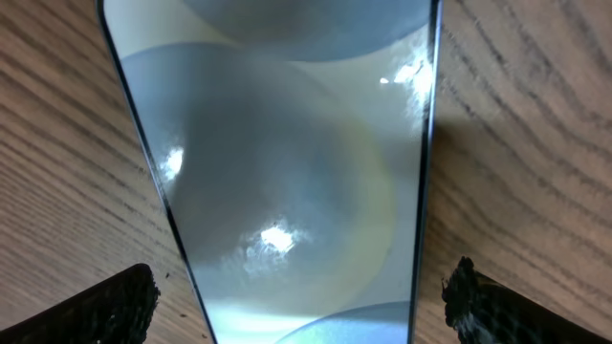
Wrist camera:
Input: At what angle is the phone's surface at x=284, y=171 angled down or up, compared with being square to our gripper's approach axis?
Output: Up by 1 deg.
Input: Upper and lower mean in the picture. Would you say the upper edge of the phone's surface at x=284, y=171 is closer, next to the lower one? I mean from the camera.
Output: Yes.
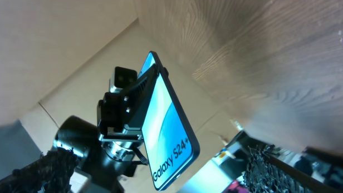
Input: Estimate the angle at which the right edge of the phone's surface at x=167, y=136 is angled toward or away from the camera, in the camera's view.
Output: Toward by 57 deg.
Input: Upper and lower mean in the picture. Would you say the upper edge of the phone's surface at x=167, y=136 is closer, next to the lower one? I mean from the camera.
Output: No.
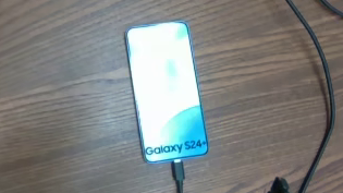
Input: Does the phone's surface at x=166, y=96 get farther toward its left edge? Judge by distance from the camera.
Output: No.
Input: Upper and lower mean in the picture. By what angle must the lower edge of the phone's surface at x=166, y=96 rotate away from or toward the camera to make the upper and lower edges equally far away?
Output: Turn it away from the camera by 5 deg.
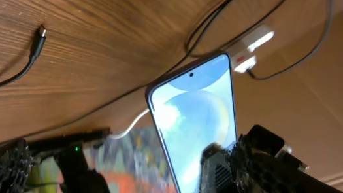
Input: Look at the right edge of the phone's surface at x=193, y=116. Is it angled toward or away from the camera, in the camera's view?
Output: Away.
